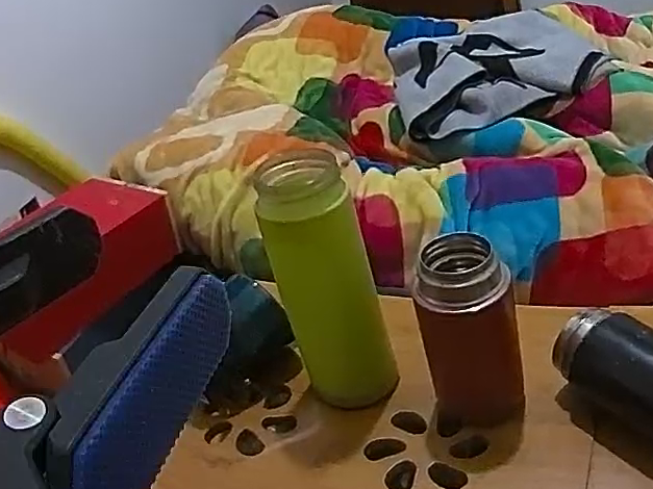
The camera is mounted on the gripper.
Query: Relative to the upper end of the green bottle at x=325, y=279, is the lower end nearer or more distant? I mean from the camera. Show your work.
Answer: Ends: lower x=365, y=406; upper x=291, y=151
Axis, upper to lower (right, down, forward): x=0.22, y=0.85, z=0.49
Result: more distant
